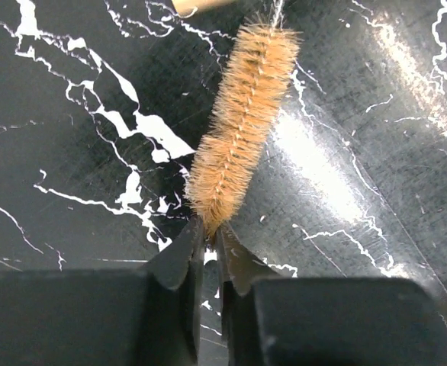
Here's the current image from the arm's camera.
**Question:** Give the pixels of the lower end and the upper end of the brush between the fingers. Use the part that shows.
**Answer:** <199, 232> and <284, 1>

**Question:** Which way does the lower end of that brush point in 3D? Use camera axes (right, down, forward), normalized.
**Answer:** [-0.34, 0.92, 0.19]

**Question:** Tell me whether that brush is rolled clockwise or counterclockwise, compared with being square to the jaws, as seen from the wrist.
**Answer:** CW

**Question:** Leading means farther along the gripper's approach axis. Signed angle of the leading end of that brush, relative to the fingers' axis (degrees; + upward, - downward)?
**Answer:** 53

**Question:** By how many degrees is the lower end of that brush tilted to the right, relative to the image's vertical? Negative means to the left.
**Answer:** -20

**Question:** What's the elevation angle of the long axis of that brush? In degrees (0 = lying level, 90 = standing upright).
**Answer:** 5°

